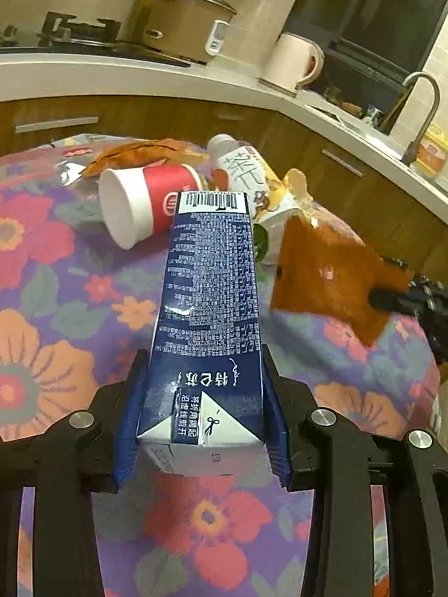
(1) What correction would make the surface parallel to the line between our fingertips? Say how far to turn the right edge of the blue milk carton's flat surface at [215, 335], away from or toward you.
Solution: Turn it away from me by 3°.
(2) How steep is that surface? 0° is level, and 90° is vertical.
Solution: 22°.
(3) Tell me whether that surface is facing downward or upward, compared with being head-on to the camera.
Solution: Upward.
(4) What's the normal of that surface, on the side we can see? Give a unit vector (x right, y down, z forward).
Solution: (0.02, -0.60, -0.80)
